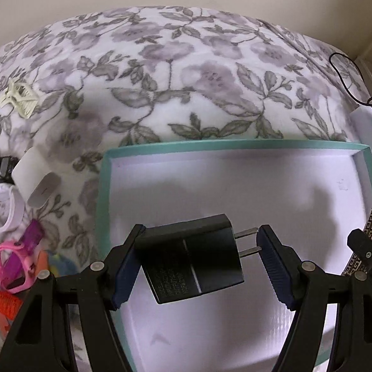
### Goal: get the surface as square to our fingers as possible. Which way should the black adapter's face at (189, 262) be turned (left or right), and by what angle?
turn it left by 4 degrees

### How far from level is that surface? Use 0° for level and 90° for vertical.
11 degrees

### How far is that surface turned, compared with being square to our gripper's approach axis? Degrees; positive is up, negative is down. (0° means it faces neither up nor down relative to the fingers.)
22

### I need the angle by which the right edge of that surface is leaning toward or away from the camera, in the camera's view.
away by 1 degree

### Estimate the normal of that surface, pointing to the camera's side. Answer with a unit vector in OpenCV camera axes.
[0.00, -0.06, -1.00]

